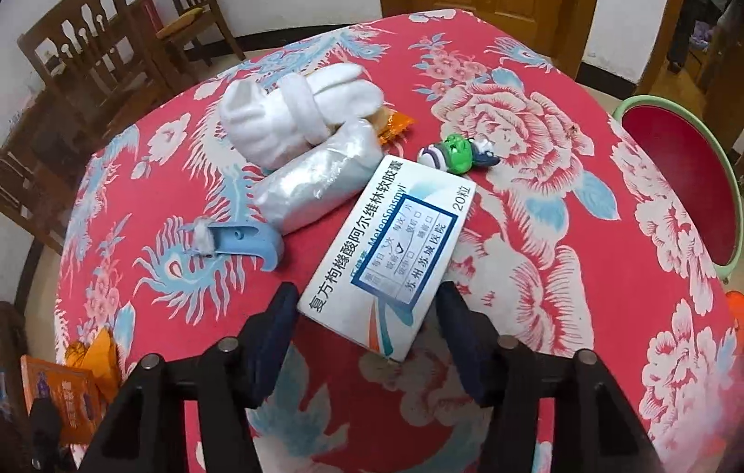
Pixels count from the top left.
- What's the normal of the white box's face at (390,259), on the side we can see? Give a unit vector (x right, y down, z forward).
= x=-0.12, y=-0.39, z=-0.91
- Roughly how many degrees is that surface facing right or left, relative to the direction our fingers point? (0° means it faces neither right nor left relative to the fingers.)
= Left by 10 degrees.
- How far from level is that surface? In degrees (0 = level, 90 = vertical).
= 3 degrees.
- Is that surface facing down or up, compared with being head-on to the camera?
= Up.
